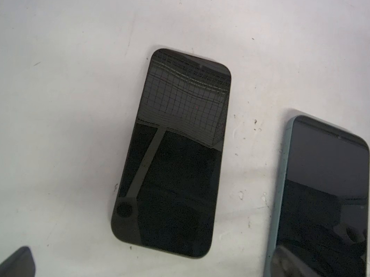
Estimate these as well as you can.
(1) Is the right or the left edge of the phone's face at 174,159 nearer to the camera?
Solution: left
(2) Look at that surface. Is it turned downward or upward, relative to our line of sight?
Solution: up
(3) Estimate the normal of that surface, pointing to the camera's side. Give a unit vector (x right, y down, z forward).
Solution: x=0.27, y=-0.26, z=-0.93
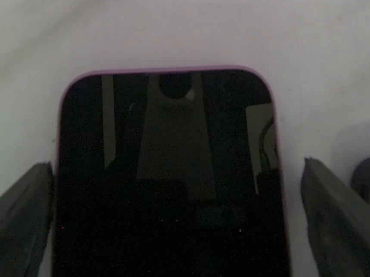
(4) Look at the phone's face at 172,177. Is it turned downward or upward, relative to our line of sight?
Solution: down
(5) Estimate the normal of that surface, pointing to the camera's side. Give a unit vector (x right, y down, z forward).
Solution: x=0.03, y=0.17, z=-0.99
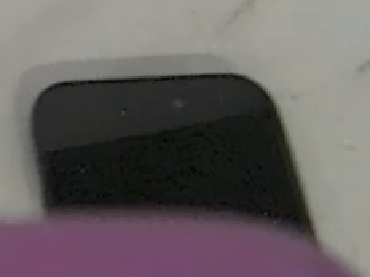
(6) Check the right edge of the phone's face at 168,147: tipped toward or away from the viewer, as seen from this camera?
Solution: away
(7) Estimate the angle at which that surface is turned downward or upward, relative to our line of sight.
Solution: 16° up
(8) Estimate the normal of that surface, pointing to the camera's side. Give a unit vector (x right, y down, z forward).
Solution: x=0.25, y=-0.27, z=-0.93
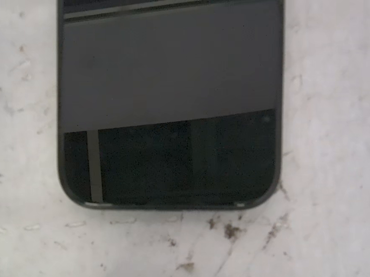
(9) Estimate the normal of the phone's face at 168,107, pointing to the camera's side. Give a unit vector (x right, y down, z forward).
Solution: x=0.03, y=-0.30, z=-0.95
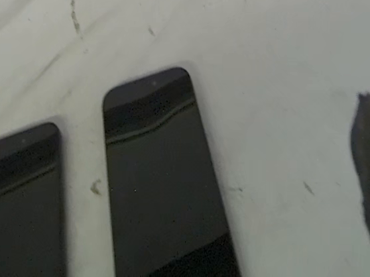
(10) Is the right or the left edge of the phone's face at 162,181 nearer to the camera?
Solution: right
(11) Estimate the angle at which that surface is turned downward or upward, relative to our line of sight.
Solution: 22° up
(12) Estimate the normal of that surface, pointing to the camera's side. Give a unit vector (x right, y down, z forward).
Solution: x=-0.21, y=-0.42, z=-0.88
